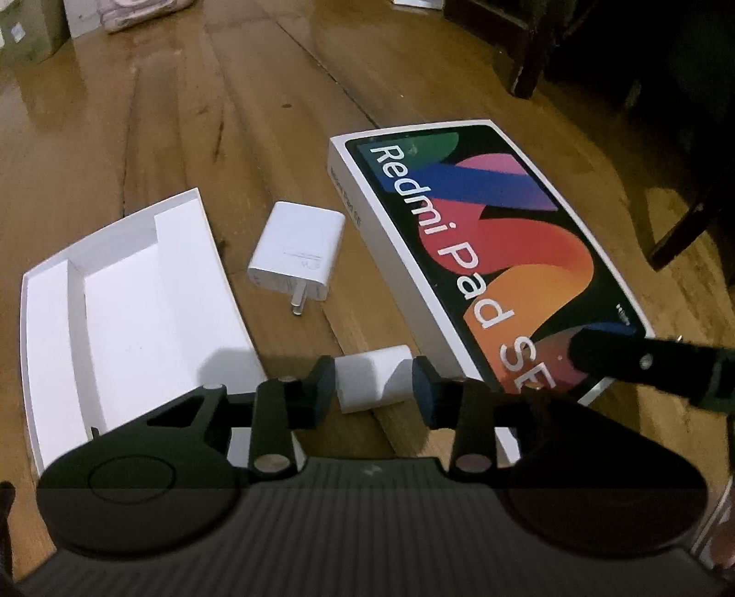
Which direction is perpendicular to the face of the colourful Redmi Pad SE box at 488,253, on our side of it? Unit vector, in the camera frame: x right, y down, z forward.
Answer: (0.11, -0.46, -0.88)
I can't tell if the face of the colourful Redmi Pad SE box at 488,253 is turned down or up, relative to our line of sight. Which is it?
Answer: Up
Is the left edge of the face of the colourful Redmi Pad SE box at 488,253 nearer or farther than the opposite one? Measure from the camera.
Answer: Nearer
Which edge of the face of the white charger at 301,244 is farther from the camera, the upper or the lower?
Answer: Upper
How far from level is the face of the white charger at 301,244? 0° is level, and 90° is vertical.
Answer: 1°
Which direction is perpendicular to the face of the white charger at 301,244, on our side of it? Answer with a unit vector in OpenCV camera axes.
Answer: (0.12, -0.44, -0.89)
